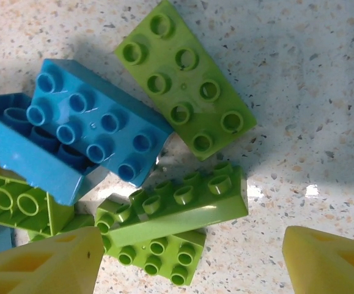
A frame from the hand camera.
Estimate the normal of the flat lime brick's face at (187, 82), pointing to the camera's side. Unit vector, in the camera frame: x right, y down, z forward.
[-0.24, 0.29, -0.93]
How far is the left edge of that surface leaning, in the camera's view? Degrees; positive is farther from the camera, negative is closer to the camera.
12
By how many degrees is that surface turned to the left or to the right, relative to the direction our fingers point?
11 degrees left
